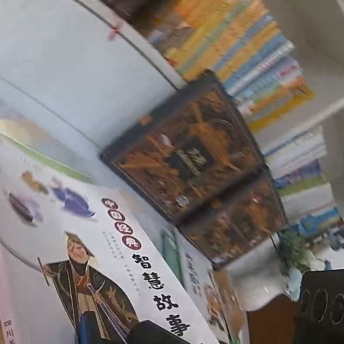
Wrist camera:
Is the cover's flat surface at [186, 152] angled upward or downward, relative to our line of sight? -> down
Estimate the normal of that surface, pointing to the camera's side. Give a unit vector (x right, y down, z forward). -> x=0.21, y=0.55, z=-0.81
